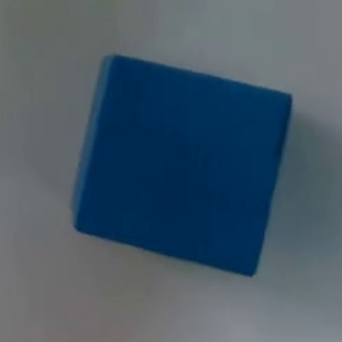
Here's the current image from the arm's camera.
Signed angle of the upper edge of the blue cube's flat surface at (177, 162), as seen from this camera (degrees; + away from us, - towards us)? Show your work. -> Normal (right, down, forward): [0.10, 0.08, -0.99]
Result: -4
